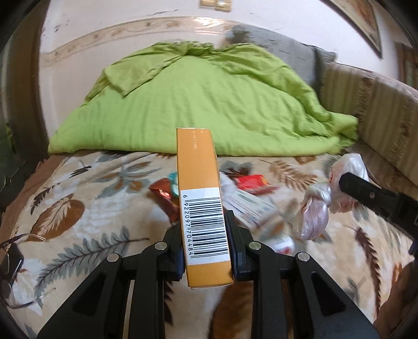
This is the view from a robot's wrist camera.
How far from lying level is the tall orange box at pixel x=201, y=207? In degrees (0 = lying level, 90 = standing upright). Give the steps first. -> Ends: upper x=194, y=126; lower x=211, y=287
Axis, lower to upper (right, down, forward): x=-0.11, y=-0.88, z=0.46
Up: x=0.08, y=-0.84, z=-0.54
Result: 29°
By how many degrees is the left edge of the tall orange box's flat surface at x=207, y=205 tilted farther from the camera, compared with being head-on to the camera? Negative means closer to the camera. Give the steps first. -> Normal (right, down, forward): x=0.08, y=-0.47, z=-0.88
Result: -4
